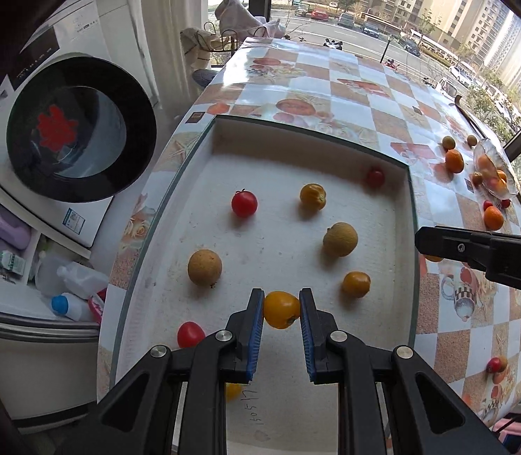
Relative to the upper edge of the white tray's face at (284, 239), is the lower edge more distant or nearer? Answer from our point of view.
nearer
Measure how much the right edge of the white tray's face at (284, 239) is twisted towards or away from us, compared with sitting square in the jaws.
away by 5 degrees
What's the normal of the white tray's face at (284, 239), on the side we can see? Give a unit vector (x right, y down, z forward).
x=0.01, y=-0.41, z=-0.91
